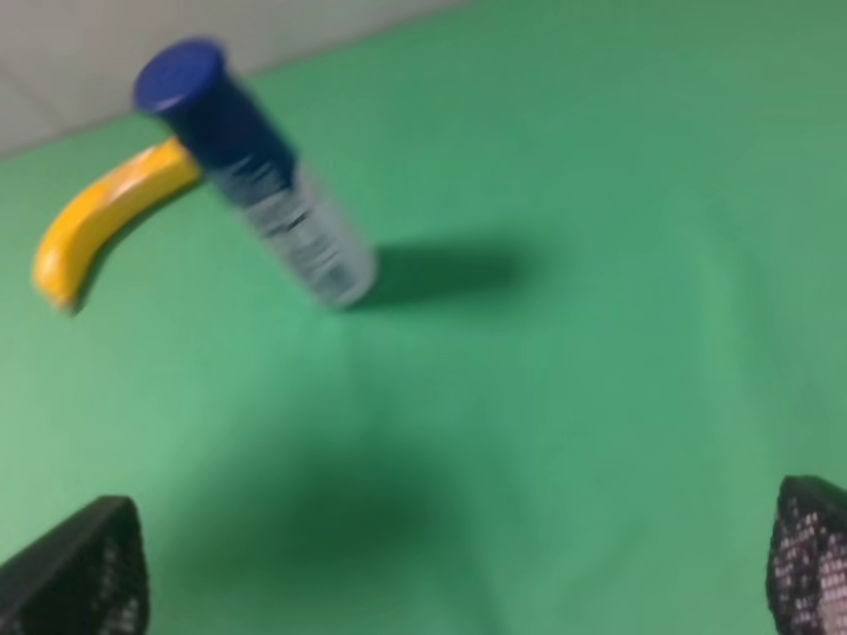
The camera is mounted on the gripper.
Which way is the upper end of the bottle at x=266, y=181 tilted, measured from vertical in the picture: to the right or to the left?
left
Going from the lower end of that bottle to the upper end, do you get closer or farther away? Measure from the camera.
closer
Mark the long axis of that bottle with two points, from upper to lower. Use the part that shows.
x=160, y=52 and x=360, y=298
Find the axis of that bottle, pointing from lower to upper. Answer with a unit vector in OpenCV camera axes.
x=-0.38, y=-0.52, z=-0.77
